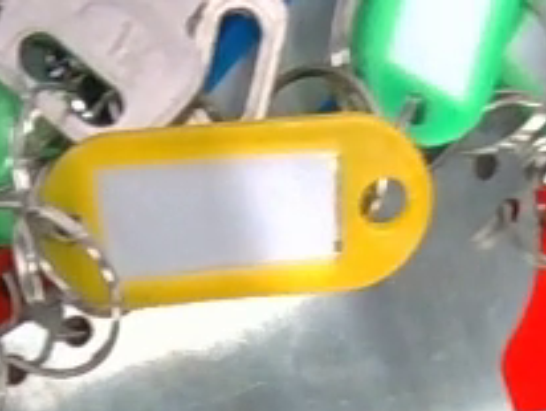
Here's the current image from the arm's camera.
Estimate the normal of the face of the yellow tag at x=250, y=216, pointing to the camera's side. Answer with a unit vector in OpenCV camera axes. (0.16, 0.26, -0.95)
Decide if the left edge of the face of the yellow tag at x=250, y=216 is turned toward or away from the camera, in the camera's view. toward
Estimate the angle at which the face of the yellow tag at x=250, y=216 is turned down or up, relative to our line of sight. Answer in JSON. {"direction": "down", "degrees": 16}
